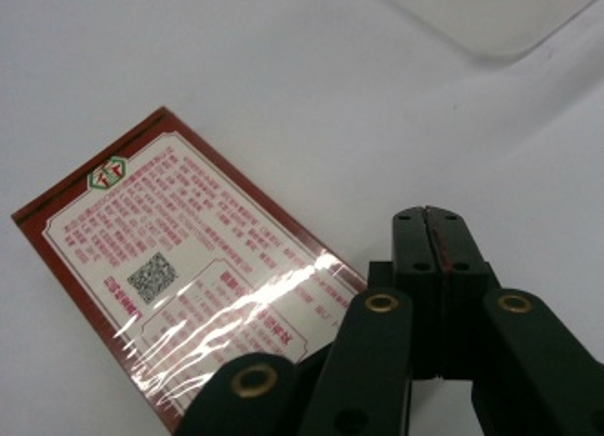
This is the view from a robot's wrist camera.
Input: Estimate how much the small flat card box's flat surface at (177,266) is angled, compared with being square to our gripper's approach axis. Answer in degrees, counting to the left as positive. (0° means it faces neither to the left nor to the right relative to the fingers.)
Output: 6
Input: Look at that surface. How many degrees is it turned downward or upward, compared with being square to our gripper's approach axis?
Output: 44 degrees upward
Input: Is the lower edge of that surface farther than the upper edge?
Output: No
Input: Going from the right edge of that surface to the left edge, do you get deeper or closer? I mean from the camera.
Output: Deeper
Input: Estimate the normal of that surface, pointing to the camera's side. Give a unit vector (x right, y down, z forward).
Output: x=-0.26, y=-0.45, z=-0.85
